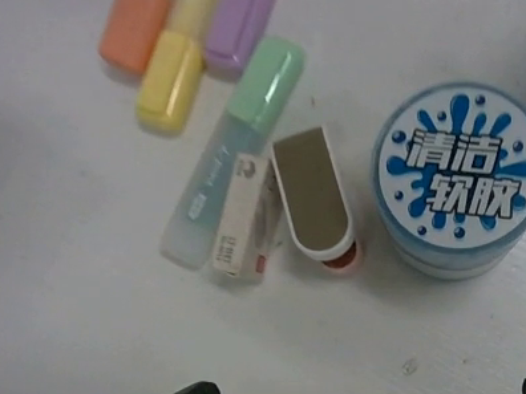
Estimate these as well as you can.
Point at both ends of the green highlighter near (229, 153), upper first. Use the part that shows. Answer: (290, 41) and (170, 260)
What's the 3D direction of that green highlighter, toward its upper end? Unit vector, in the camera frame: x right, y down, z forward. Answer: (0.49, -0.87, 0.04)
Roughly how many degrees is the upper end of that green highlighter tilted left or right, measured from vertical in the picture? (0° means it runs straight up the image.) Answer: Right by 29 degrees
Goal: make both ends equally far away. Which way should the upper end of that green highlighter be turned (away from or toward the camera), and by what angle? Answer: Turn it toward the camera by 4 degrees
